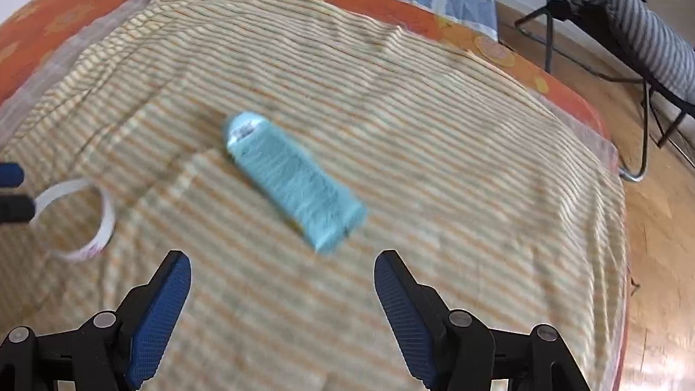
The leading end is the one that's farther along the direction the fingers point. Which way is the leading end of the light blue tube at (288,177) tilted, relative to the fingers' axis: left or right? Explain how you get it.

Ends: upper (232,116); lower (345,239)
Axis, lower to upper (right, down, forward): (-0.68, -0.71, 0.16)
Fingers: (-0.19, -0.33, 0.92)
Result: Left.

